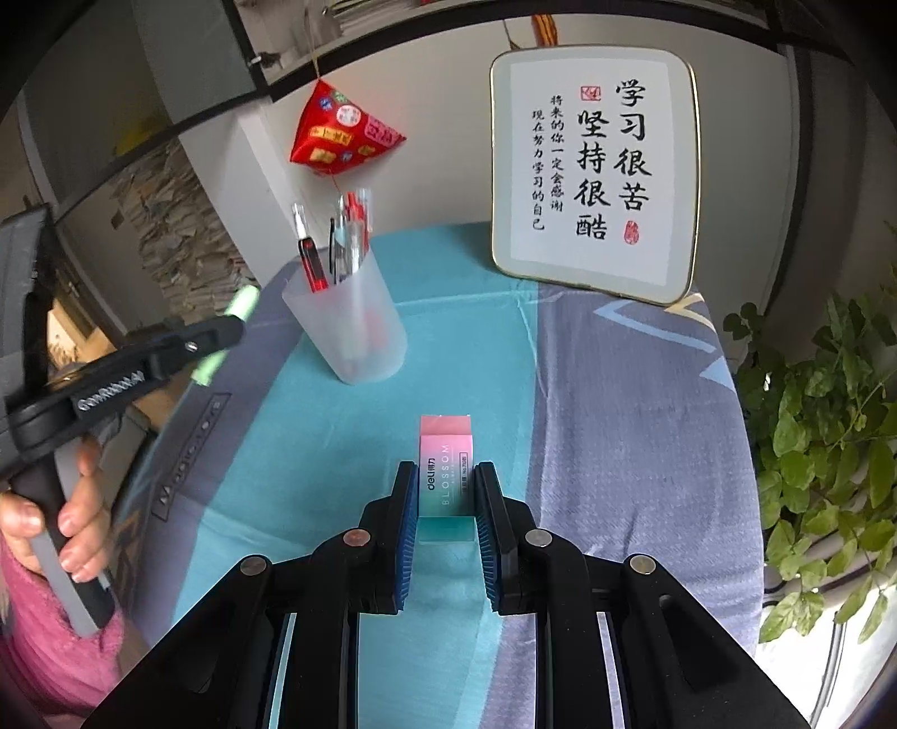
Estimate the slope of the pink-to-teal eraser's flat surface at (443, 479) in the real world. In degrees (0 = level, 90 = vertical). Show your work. Normal (right, down, forward): (0.02, -0.51, -0.86)
Up: (-0.25, -0.67, -0.70)
Result: 20 degrees
